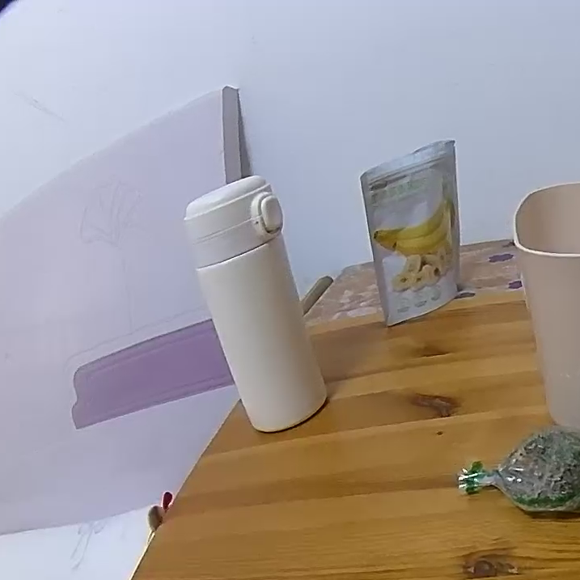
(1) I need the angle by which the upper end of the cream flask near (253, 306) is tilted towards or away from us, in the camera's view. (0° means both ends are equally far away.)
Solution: 18° towards.
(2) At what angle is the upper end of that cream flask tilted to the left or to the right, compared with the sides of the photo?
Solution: 15° left.
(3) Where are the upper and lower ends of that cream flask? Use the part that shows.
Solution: (226, 183) and (291, 428)
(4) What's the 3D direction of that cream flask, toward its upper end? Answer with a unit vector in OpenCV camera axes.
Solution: x=-0.27, y=-0.92, z=-0.28
